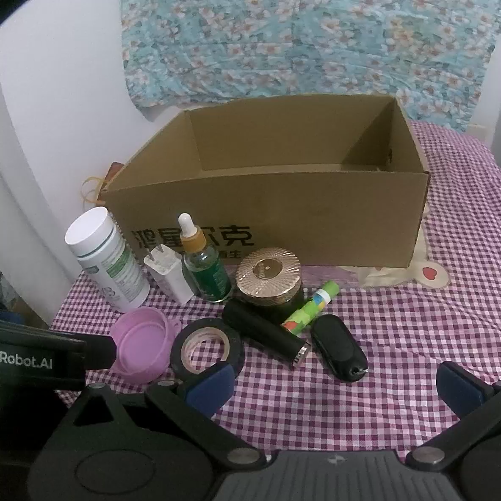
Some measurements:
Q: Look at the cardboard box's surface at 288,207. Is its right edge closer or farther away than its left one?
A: Closer
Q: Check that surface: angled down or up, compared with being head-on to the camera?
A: Down
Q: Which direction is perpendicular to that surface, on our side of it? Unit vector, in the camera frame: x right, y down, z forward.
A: (-0.22, 0.73, -0.65)
